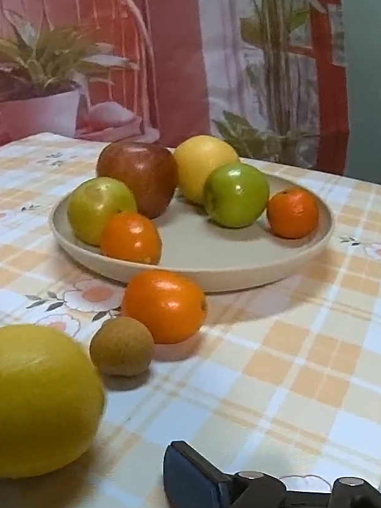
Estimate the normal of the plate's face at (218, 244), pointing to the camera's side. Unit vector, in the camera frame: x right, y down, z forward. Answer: (0.00, -0.89, -0.46)
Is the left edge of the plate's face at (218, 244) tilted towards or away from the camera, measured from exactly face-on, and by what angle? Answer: towards by 4 deg
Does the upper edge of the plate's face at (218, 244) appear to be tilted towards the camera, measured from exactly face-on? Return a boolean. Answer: false
